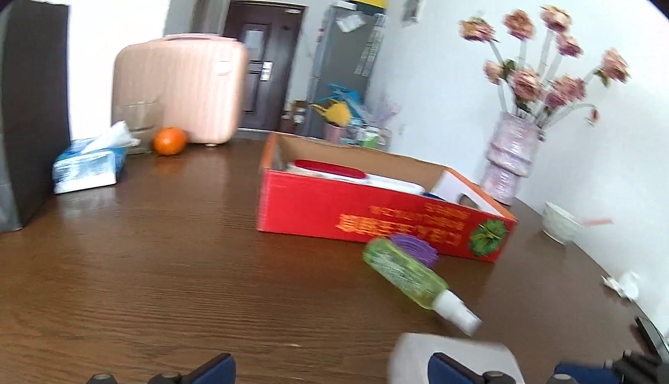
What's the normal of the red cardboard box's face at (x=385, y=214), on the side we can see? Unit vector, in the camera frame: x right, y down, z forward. [0.13, 0.39, -0.91]
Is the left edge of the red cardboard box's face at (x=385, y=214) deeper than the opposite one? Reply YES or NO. NO
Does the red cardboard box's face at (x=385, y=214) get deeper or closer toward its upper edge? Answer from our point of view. Closer
